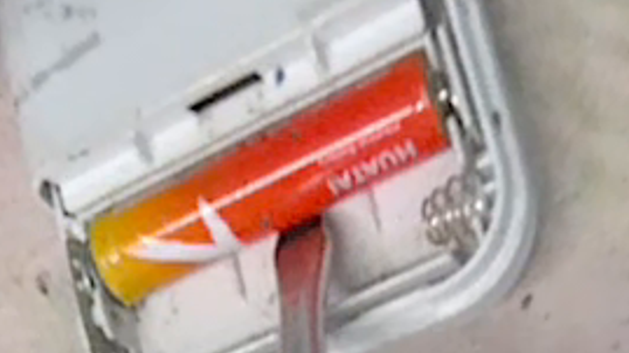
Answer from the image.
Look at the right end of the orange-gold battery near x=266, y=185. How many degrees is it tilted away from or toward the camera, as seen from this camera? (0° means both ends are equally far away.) 12 degrees toward
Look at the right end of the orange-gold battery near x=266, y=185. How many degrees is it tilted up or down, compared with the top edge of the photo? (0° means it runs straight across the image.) 27 degrees up
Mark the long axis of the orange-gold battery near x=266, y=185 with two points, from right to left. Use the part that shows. x=440, y=97 and x=96, y=270
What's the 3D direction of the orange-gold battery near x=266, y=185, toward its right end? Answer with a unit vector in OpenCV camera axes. x=0.90, y=-0.41, z=-0.18
